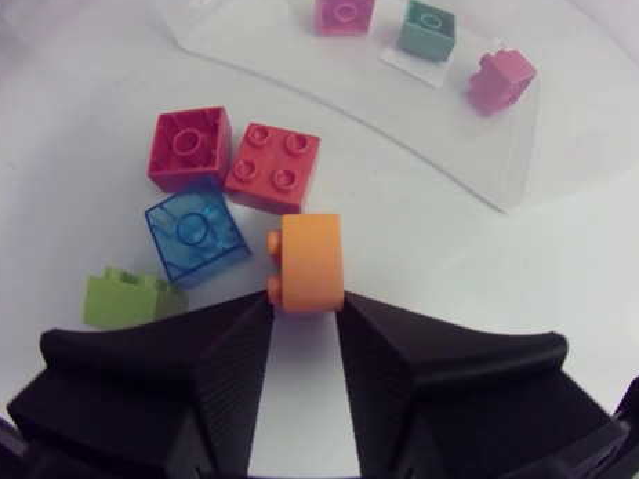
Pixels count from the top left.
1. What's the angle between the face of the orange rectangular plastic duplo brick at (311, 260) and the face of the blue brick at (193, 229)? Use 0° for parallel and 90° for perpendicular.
4 degrees
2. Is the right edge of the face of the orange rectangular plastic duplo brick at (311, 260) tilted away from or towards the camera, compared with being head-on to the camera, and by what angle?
Away by 3 degrees
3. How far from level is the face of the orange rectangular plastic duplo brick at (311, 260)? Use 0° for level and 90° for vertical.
2 degrees
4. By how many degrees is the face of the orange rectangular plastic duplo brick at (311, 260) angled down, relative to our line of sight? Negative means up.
-8
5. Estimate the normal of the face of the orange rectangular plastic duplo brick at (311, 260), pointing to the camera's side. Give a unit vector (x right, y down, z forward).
x=0.07, y=-0.20, z=-0.98
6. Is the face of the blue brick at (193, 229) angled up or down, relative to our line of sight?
Up
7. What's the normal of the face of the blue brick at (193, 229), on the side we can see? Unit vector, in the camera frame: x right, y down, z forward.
x=0.14, y=-0.20, z=-0.97
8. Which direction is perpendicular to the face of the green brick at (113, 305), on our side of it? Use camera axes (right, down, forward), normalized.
x=0.07, y=-0.23, z=-0.97
